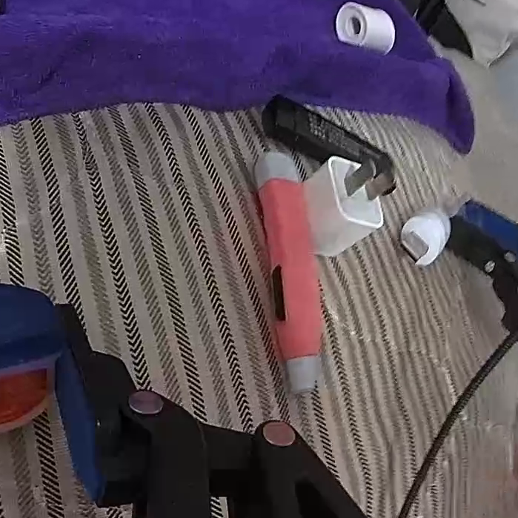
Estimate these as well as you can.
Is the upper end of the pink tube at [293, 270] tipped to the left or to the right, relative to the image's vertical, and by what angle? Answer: left by 7°
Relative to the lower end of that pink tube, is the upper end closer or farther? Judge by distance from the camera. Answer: farther
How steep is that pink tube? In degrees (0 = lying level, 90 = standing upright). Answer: 0°
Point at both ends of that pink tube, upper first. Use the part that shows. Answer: [271, 151] and [301, 392]
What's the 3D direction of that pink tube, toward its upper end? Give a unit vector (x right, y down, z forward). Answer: [-0.13, -0.93, 0.34]
